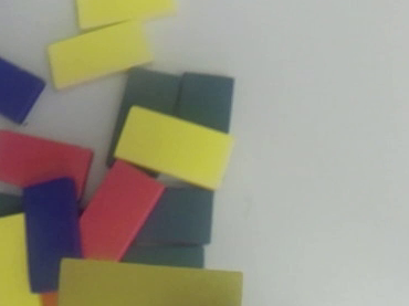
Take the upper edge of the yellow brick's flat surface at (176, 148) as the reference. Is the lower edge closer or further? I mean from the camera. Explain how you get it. Normal (right, down, forward): [0.02, -0.20, -0.98]
Result: closer
